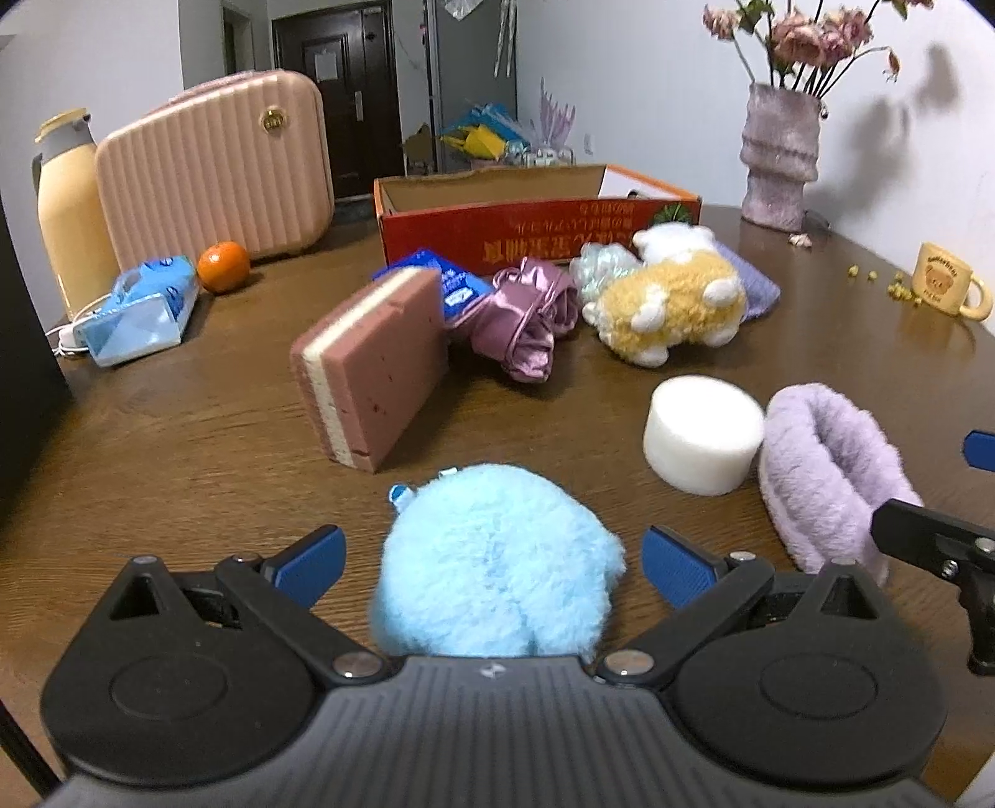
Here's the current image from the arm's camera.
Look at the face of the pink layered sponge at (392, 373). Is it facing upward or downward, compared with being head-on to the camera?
Down.
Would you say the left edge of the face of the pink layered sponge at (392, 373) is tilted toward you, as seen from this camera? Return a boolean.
True
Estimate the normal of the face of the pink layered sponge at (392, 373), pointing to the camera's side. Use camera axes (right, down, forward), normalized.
[0.94, 0.17, -0.29]
